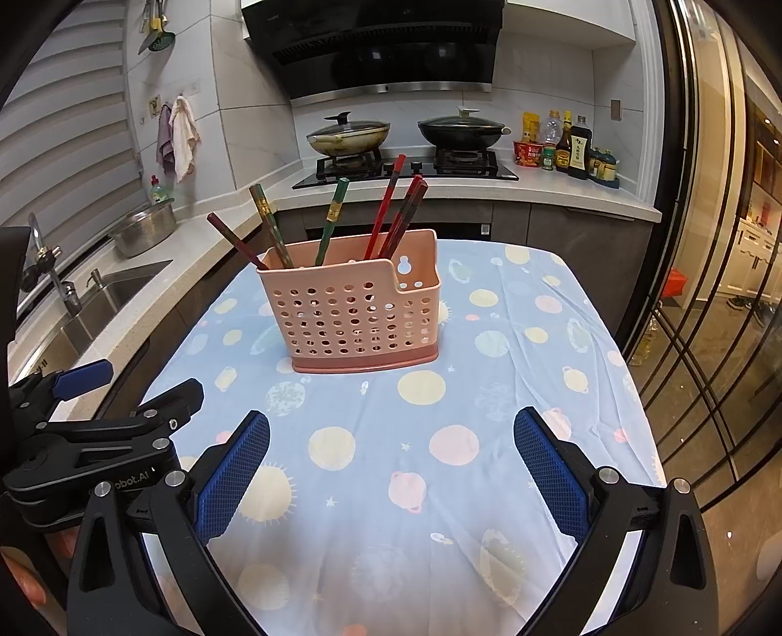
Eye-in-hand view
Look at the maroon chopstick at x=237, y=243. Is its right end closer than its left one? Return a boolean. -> False
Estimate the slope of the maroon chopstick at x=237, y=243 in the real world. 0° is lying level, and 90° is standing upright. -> 65°.
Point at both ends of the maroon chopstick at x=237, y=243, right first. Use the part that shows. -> x=266, y=271 and x=208, y=214
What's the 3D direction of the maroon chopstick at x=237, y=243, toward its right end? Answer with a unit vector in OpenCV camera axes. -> x=0.40, y=0.52, z=0.75
